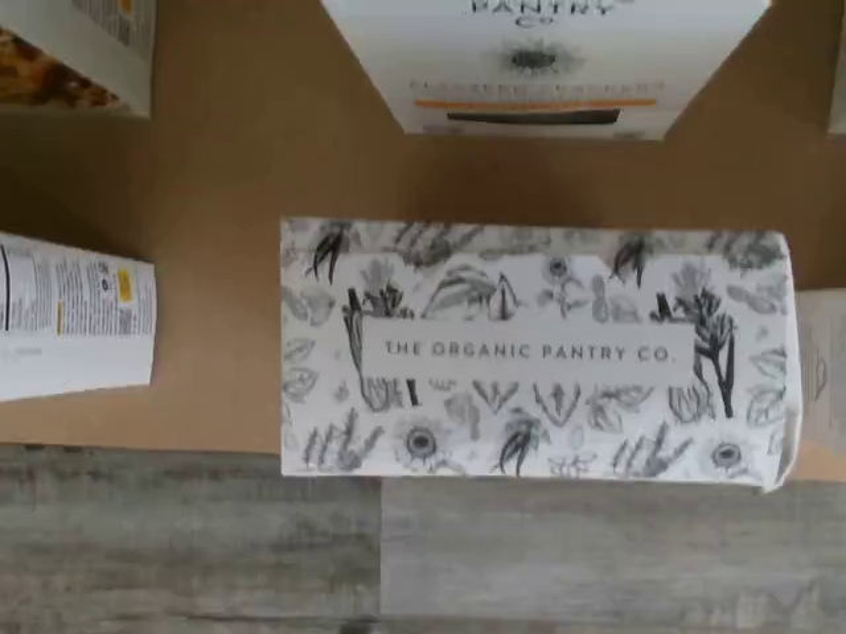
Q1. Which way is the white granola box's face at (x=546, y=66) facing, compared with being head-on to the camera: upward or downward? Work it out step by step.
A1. Normal (right, down, forward): x=-0.01, y=1.00, z=0.00
Result: Down.

